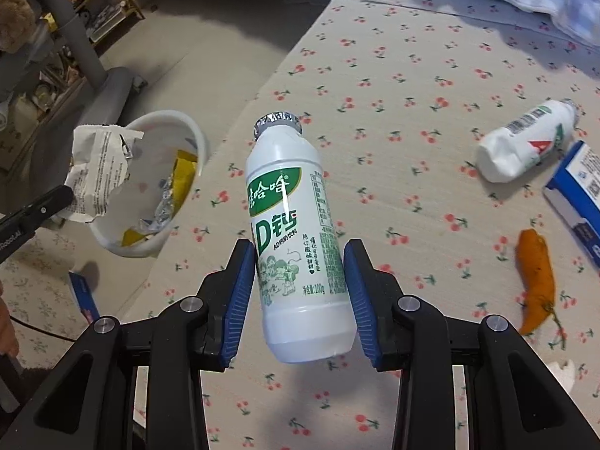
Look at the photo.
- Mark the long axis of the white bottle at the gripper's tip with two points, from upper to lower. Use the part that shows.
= (278, 112) and (314, 360)
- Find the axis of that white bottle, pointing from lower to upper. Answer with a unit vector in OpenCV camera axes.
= x=-0.14, y=-0.94, z=0.31
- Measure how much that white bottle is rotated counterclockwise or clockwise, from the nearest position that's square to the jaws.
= 11° counterclockwise.
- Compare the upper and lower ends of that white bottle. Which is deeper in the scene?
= The upper end.
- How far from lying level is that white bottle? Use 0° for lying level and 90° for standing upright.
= 2°.
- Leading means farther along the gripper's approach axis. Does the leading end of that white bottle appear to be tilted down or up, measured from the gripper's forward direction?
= Up.
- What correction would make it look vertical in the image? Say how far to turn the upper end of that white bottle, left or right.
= Turn it 8° right.
